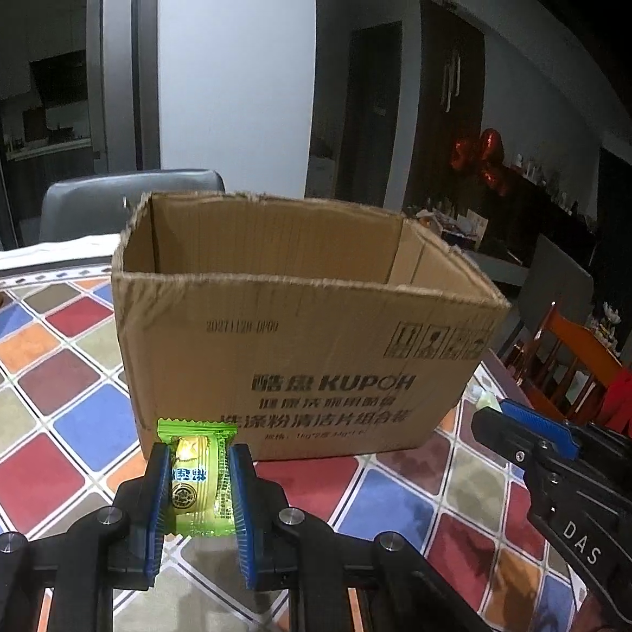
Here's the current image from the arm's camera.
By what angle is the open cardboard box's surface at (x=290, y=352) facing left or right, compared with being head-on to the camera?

15 degrees right

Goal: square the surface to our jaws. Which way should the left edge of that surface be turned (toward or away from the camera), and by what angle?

0 degrees

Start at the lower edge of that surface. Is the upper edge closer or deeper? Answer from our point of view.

Closer

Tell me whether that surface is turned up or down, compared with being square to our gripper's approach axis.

Down

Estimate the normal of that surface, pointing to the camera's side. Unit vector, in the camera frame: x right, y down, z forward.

x=0.26, y=0.58, z=-0.77

